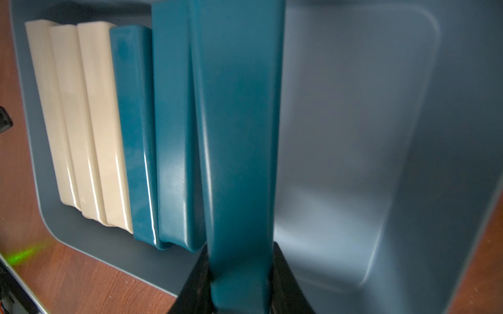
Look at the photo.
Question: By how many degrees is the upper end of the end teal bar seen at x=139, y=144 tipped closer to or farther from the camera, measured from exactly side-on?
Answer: closer by 13°

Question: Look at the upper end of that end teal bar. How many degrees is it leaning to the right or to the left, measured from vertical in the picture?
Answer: left by 4°

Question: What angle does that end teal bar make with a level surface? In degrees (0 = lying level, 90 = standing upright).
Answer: 1°

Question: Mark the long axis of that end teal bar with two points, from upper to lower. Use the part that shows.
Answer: x=130, y=22 and x=147, y=254

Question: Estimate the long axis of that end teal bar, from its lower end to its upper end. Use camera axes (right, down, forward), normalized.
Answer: [0.06, -0.97, -0.23]

